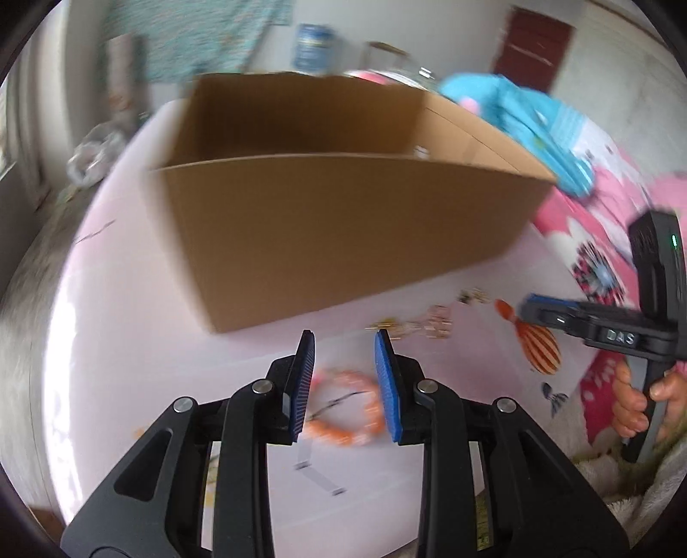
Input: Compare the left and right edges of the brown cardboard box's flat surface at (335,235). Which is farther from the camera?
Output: the right edge
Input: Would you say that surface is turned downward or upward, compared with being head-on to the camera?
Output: downward
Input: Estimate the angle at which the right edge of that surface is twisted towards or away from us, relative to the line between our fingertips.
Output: away from us by 21 degrees
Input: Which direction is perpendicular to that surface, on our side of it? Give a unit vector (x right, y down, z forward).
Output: [0.36, 0.80, -0.48]
